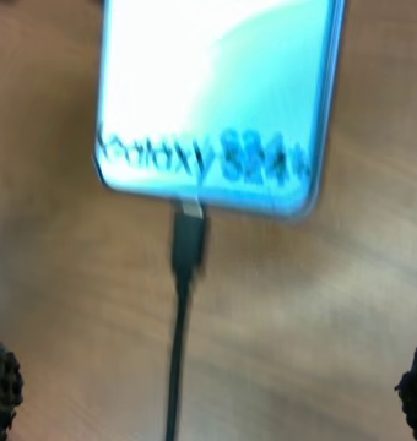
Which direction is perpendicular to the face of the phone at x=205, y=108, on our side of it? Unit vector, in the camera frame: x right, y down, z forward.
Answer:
x=-0.46, y=0.03, z=-0.89
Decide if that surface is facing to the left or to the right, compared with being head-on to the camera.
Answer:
To the left.
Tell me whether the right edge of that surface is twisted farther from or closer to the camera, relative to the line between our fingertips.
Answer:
Closer to the camera.
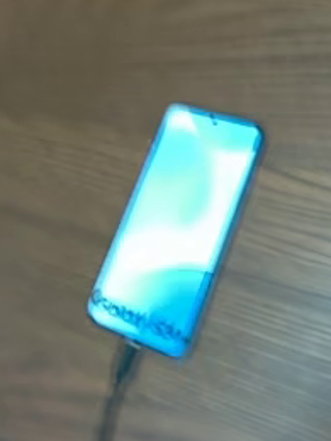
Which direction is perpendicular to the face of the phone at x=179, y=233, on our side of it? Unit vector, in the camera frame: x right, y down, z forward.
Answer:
x=-0.42, y=-0.23, z=-0.88
